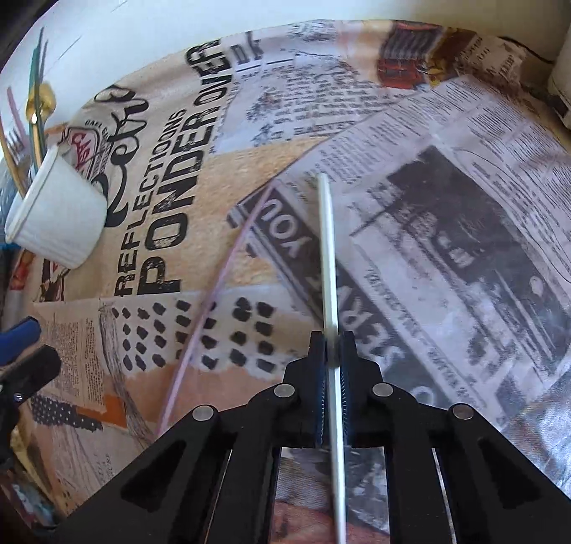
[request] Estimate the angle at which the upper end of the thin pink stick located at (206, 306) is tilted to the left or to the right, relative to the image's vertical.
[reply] 24 degrees to the right.
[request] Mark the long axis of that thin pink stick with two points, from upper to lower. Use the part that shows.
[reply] (274, 180) and (159, 439)
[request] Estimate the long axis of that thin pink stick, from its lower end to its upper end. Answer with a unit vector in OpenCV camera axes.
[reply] (0.42, -0.89, 0.20)
